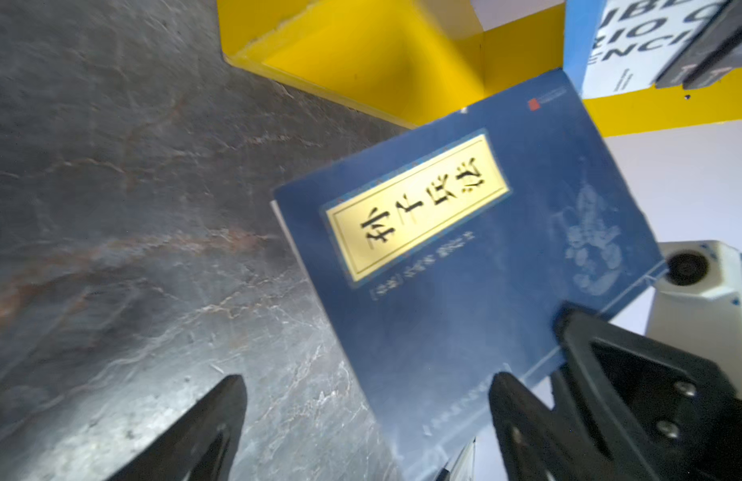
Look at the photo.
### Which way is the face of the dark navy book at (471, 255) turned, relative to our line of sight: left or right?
right

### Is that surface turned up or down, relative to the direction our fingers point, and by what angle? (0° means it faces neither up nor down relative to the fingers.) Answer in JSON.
{"direction": "up", "degrees": 32}

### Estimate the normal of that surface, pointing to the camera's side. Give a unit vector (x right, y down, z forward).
(0.29, -0.08, -0.96)

